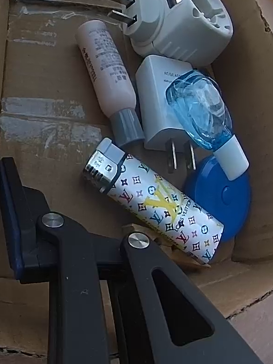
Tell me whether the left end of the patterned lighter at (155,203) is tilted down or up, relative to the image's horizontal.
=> Up
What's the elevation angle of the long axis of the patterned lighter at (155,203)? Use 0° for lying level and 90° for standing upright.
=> 11°
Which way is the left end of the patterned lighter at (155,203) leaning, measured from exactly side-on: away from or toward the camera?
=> Toward
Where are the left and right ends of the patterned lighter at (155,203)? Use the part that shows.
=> (92,153) and (214,254)
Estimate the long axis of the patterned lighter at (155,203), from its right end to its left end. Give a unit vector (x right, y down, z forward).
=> x=-0.78, y=-0.61, z=-0.10
